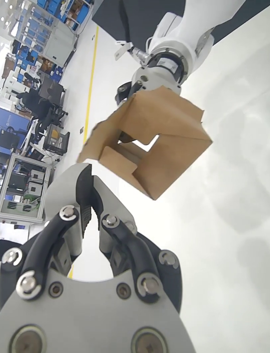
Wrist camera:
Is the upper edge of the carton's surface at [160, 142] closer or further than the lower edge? Closer.
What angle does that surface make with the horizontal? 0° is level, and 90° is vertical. 52°.
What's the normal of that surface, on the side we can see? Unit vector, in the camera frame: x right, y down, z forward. [-0.06, 0.34, -0.94]
